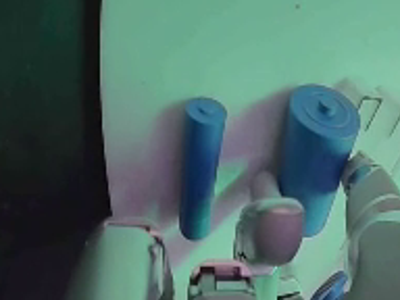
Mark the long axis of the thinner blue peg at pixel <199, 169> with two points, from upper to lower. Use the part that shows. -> <207, 98> and <194, 240>
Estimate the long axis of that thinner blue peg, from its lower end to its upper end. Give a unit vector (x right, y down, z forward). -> [0.09, -0.80, -0.59]
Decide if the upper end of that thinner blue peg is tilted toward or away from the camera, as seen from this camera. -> Toward
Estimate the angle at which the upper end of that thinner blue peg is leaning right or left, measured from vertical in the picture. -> 5° right
